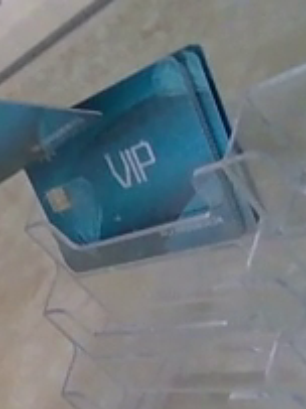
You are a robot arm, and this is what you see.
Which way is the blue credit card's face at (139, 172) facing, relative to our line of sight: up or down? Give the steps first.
Normal (right, down, forward): x=-0.64, y=0.38, z=-0.67
Result: down
